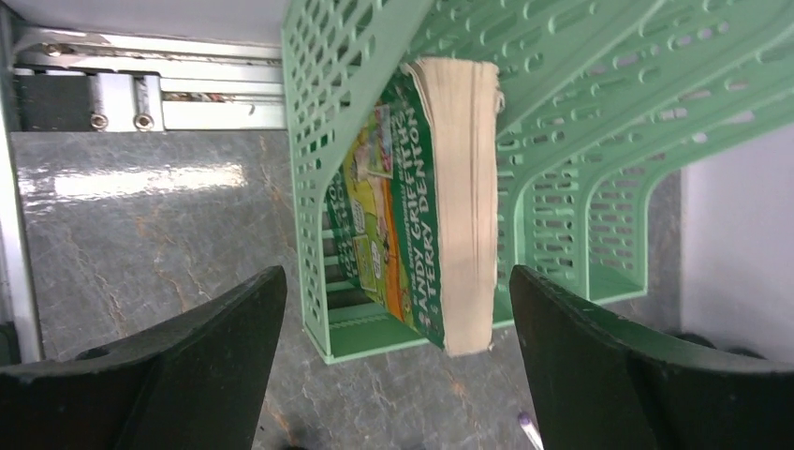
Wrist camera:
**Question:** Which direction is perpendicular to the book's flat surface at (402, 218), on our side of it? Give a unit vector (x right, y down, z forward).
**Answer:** (-0.92, 0.14, -0.37)

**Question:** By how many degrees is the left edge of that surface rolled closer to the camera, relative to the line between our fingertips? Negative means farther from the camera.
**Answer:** -66

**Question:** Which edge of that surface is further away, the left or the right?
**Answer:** Left.

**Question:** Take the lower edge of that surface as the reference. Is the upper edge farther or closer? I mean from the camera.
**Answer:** Closer.

